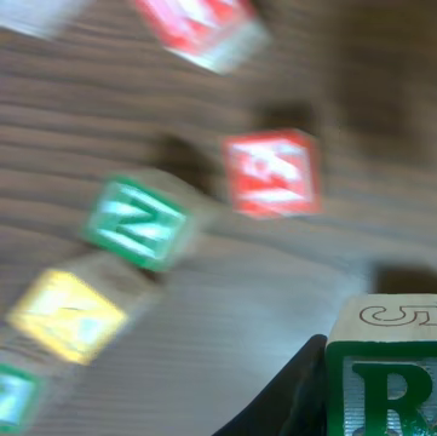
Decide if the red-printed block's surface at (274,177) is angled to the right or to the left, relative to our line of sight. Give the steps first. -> Normal (right, down, forward): [-0.33, 0.18, -0.93]
Result: to the left
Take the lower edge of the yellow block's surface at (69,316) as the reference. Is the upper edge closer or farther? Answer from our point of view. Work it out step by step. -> Normal (right, down, forward): [-0.32, 0.18, -0.93]
Result: closer
